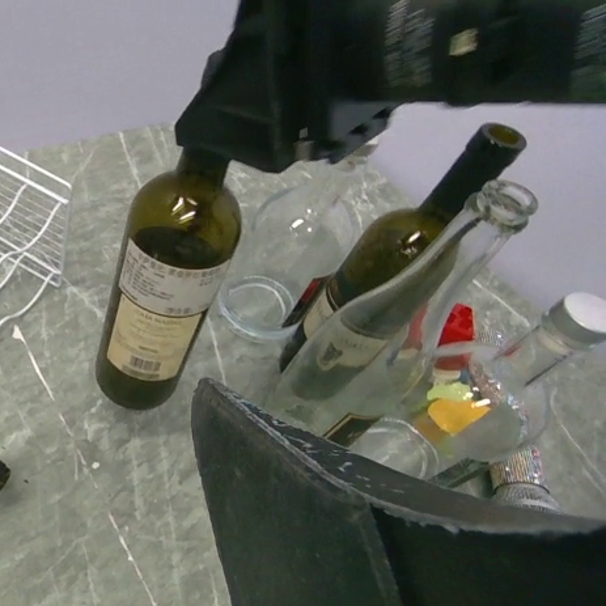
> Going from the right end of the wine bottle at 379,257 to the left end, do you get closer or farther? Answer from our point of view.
farther
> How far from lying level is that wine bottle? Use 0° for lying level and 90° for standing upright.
80°
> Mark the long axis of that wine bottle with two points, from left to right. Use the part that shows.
268,357 and 519,132
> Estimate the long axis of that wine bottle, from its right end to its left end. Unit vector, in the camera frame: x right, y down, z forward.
x=-0.54, y=0.56, z=0.63
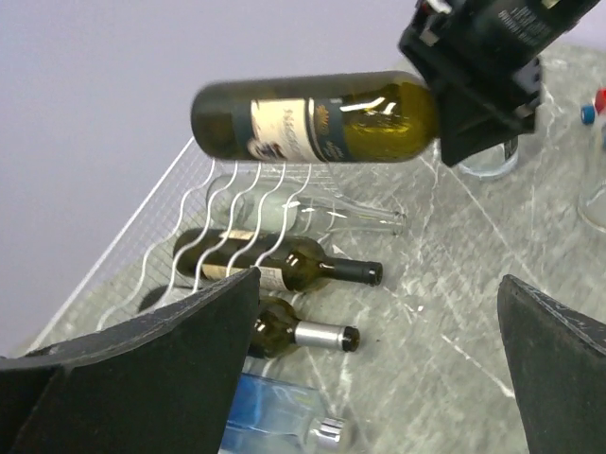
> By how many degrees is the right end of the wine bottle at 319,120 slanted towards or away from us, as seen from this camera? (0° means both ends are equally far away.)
24° towards
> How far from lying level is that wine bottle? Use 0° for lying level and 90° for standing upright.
3°
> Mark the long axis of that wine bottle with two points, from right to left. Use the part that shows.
437,112 and 192,130
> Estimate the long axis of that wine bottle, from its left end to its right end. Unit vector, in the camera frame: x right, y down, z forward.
x=0.90, y=-0.01, z=-0.43
